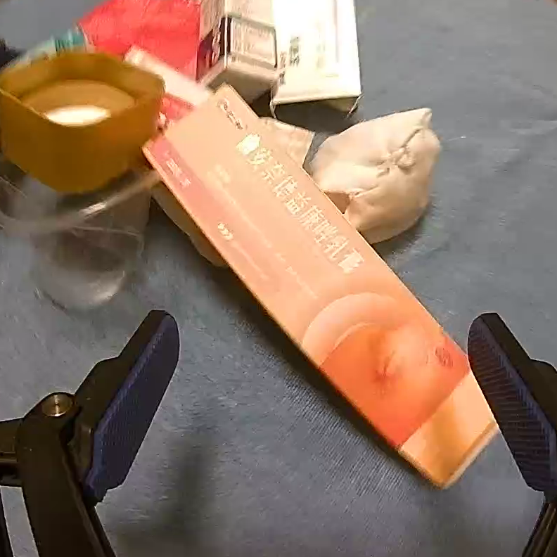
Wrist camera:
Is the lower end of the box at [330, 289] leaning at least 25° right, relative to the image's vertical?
yep
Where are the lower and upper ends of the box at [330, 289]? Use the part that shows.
[477, 461] and [189, 110]
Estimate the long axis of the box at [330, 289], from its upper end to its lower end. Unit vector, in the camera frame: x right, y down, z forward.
(0.62, 0.78, -0.04)
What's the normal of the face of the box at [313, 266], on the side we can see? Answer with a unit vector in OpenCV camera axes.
(0.07, -0.10, -0.99)
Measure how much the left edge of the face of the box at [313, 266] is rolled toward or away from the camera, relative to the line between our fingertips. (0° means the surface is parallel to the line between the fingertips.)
toward by 10°
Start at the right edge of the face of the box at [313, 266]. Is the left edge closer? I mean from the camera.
yep
